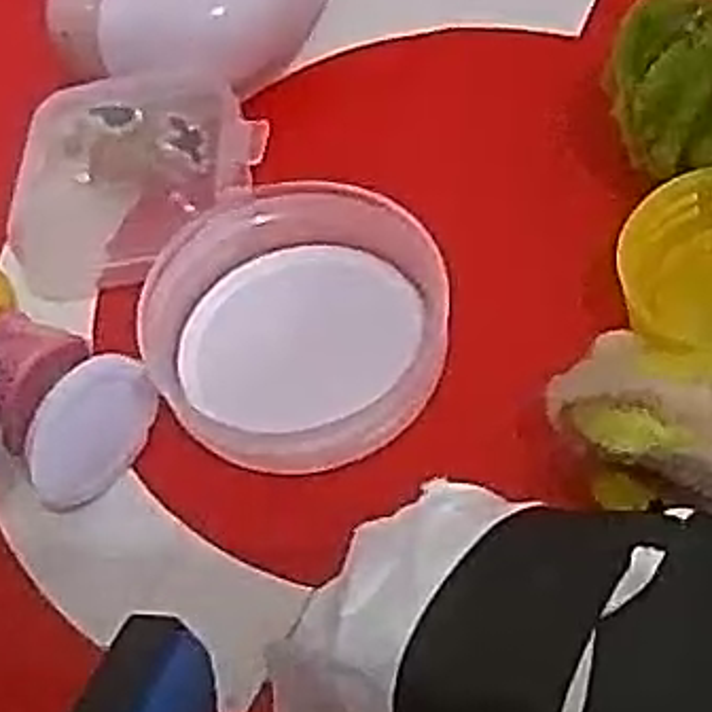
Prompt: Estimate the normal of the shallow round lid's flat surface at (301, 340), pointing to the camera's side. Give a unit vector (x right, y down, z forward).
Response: x=-0.17, y=-0.53, z=-0.83

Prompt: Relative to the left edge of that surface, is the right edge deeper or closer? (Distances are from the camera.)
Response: Closer.

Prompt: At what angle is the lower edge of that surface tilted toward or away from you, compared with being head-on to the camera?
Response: Toward me by 33°.

